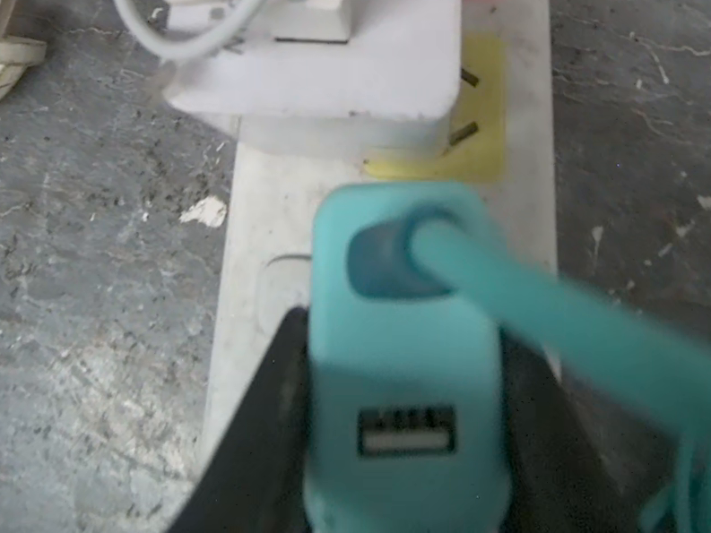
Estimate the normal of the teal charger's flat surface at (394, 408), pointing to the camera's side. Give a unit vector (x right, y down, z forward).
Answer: [-0.12, 0.10, -0.99]
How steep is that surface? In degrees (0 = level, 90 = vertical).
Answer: 3°
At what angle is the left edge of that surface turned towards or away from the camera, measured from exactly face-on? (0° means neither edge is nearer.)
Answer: away from the camera by 3°
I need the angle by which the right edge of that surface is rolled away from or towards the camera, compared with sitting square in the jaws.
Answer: towards the camera by 2°
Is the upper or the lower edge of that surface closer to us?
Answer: the upper edge
